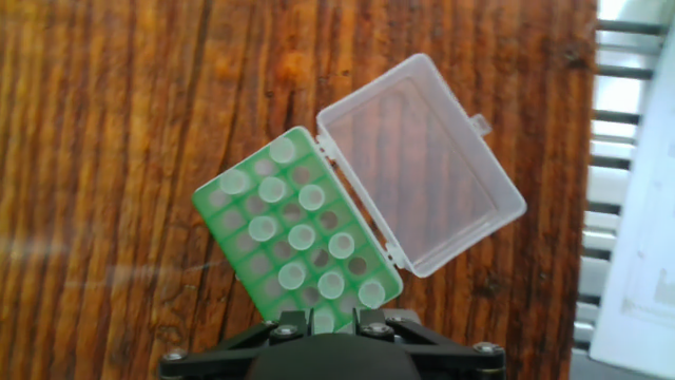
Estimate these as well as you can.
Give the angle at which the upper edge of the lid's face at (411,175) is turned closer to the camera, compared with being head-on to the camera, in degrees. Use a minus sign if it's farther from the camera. -2
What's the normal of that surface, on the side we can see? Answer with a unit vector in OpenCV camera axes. x=-0.07, y=-0.01, z=-1.00
